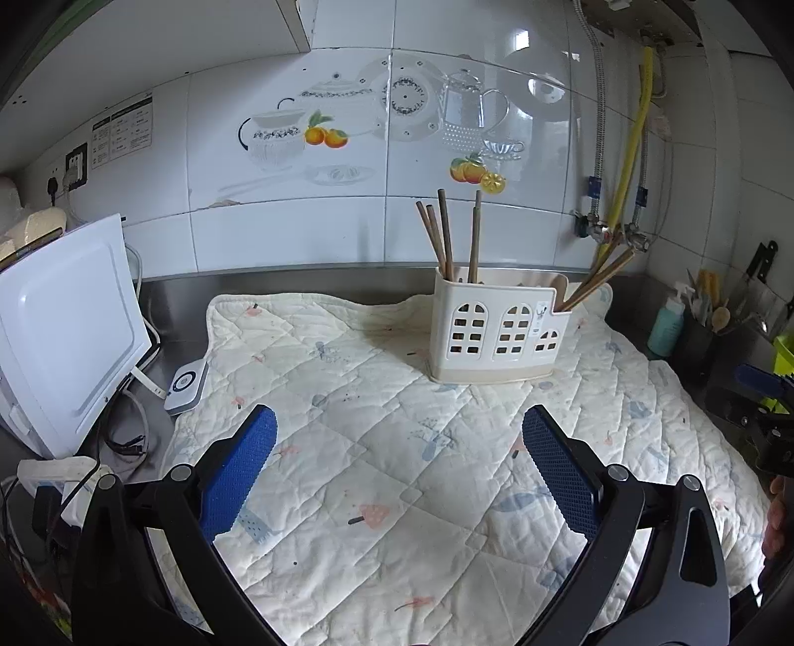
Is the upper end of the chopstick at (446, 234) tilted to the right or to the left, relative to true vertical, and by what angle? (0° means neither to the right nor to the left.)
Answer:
Left by 11 degrees.
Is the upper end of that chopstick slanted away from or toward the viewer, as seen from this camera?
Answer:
Toward.
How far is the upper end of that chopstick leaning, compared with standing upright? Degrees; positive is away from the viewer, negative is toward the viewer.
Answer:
-7
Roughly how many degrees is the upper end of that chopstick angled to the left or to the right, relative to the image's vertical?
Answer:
Left by 7 degrees.
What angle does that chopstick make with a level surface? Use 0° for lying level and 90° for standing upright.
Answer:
77 degrees.
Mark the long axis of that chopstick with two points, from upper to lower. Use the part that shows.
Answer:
(440, 188) and (451, 280)
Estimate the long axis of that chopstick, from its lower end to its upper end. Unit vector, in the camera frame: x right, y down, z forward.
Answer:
(-0.17, -0.82, -0.55)
